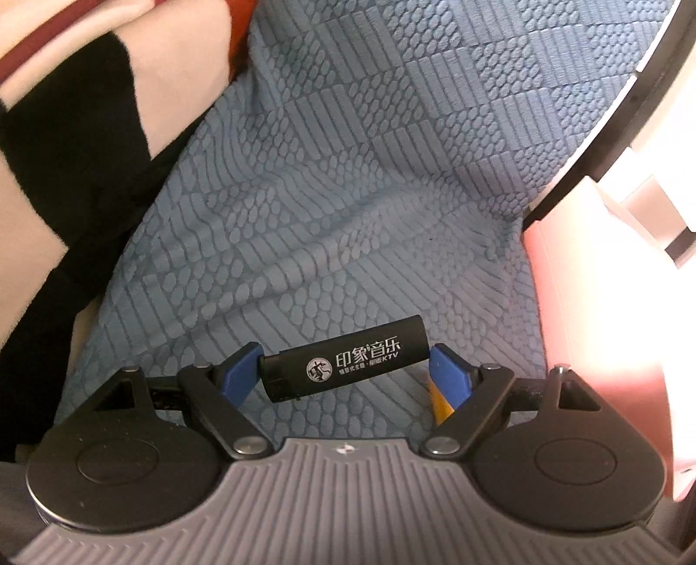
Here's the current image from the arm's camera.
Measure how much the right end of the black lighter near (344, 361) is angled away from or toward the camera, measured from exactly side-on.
Away from the camera by 7 degrees
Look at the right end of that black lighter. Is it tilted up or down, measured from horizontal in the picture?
Up
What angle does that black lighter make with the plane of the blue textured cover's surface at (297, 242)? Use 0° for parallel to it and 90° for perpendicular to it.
20 degrees
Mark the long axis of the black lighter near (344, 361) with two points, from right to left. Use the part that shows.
(427, 336) and (259, 382)
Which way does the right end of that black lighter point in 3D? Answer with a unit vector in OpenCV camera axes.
(0.96, -0.23, 0.18)
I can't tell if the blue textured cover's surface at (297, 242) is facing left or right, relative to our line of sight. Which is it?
Right
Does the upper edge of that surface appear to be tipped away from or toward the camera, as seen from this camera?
Away from the camera
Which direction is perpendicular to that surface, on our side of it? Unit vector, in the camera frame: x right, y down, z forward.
(0.38, -0.50, -0.78)
